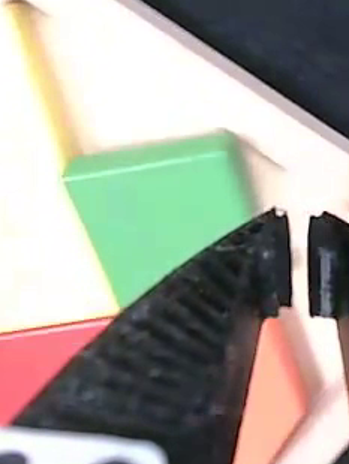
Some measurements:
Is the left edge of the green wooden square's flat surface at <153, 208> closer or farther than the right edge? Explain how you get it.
Normal (right, down, forward): (-0.24, 0.46, -0.85)
Result: Farther.

